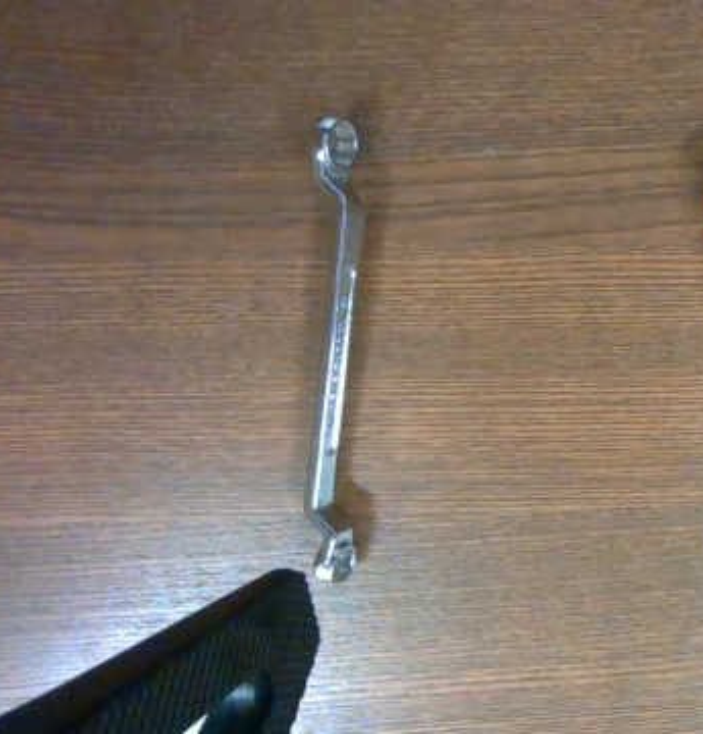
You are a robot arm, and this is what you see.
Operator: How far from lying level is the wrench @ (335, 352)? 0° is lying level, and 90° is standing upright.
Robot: 1°
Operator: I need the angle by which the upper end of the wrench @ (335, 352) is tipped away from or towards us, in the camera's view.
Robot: 8° towards
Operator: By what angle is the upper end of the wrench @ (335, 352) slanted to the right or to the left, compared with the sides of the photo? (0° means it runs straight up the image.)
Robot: 5° right
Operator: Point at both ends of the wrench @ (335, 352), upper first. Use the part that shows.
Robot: (355, 122) and (317, 583)
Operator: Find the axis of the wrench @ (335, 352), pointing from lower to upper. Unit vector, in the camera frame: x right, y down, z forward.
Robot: [0.08, -0.99, -0.14]
